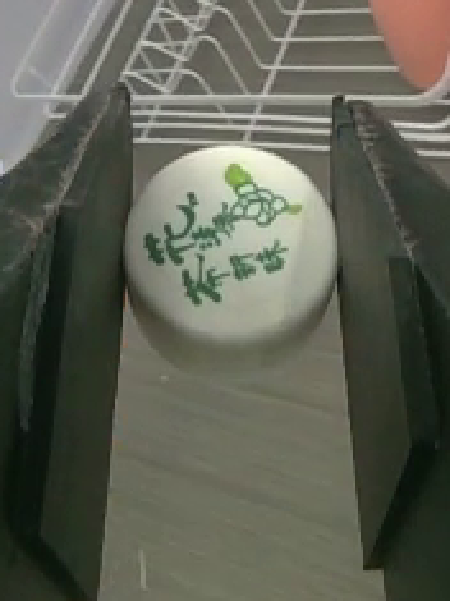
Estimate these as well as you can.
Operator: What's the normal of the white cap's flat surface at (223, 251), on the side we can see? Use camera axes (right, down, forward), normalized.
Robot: [0.01, -0.39, -0.92]
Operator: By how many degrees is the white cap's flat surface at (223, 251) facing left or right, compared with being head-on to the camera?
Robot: right by 1 degree
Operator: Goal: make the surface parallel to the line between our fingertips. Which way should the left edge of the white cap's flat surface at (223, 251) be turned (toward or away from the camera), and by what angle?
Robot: turn it away from the camera by 2 degrees
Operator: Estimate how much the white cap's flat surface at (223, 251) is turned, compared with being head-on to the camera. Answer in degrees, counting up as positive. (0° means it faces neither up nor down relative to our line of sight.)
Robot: 25
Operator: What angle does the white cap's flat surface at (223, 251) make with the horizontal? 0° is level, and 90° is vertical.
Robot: 31 degrees
